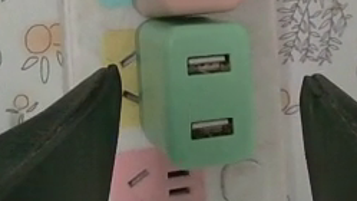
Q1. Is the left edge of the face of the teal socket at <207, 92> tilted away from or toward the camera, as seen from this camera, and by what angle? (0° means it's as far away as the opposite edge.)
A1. 17 degrees toward.

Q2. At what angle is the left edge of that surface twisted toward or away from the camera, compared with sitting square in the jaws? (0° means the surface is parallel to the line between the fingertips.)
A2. 17 degrees toward.

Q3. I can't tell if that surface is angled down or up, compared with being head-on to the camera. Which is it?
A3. Down.

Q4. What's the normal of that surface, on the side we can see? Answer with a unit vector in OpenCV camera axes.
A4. [0.23, 0.17, -0.96]

